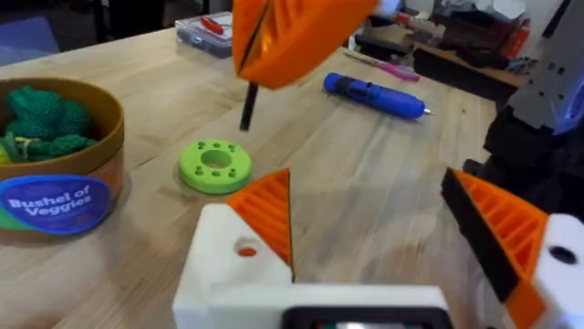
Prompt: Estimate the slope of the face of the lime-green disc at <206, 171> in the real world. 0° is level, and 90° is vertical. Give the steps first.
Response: Normal (right, down, forward): x=0.21, y=-0.78, z=-0.60
Up: x=0.21, y=-0.78, z=-0.59
Result: 1°

